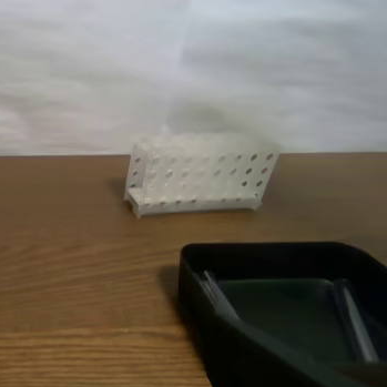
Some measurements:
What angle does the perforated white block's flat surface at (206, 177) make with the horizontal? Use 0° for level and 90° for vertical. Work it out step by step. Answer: Normal (right, down, forward): (0.43, 0.49, -0.76)
Up: (0.22, -0.87, -0.43)
Result: 90°
